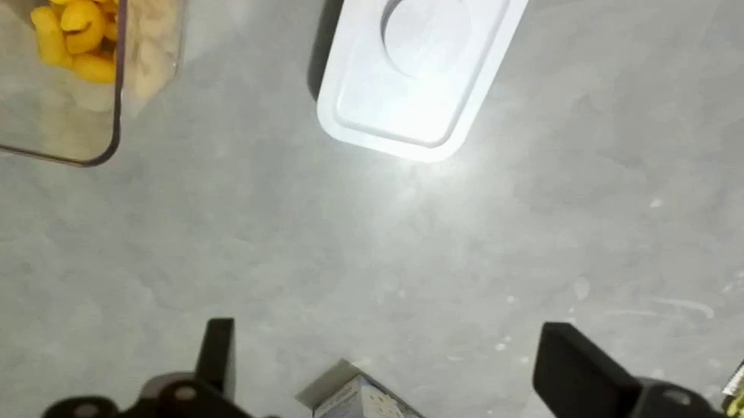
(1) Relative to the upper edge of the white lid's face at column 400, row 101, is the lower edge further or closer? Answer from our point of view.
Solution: further
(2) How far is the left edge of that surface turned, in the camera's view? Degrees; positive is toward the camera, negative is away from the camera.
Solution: 5
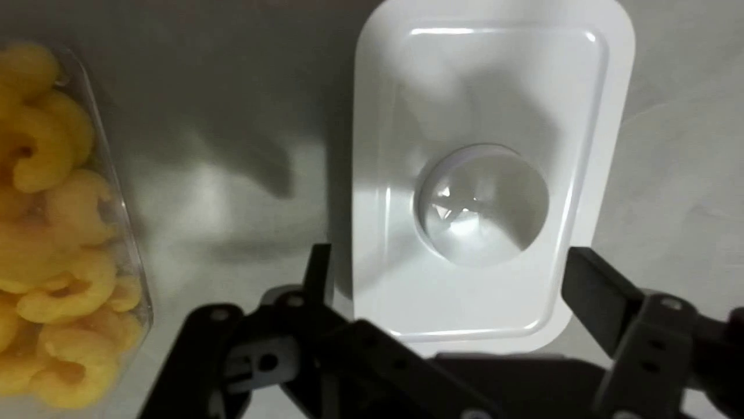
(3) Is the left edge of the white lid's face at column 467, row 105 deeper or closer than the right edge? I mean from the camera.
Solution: closer
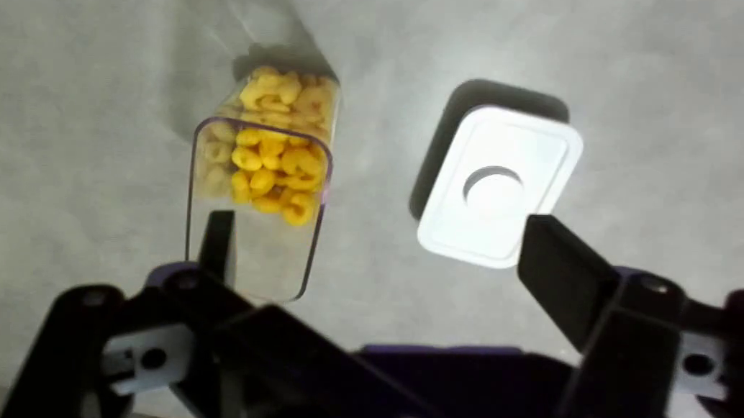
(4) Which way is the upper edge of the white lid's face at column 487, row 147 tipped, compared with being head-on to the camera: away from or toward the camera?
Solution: toward
